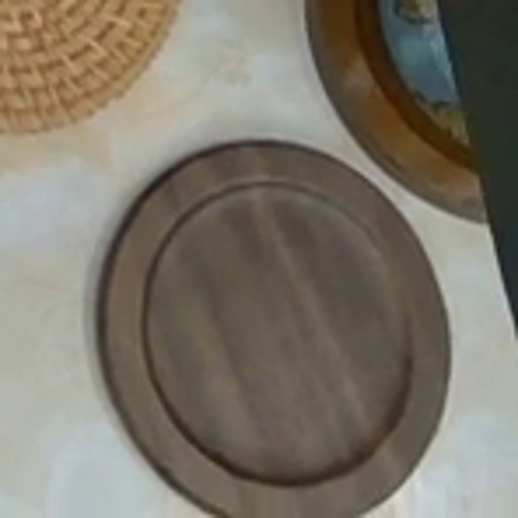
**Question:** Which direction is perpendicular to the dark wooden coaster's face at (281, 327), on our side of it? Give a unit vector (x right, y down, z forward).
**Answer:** x=0.33, y=-0.10, z=-0.94

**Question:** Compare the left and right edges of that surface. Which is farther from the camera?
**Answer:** The right edge.

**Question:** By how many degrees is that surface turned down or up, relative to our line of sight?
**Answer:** 4° up.

